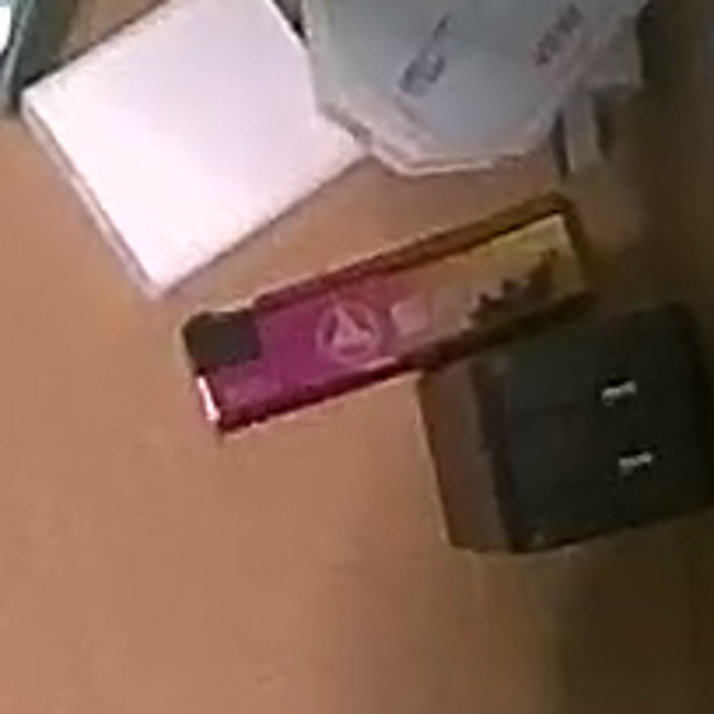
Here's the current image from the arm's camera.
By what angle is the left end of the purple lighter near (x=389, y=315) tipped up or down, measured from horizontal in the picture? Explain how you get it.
Ends: left (x=196, y=385); right (x=580, y=239)
Result: 21° down.

